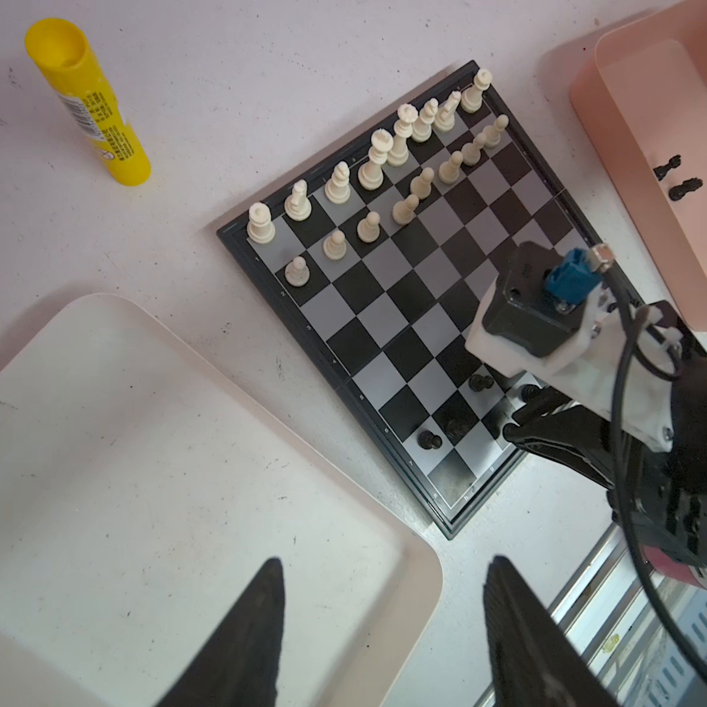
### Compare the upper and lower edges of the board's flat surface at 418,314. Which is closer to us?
Lower.

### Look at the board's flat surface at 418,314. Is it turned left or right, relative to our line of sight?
Right.

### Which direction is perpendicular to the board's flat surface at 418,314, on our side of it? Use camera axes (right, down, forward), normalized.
(0.18, -0.14, -0.97)

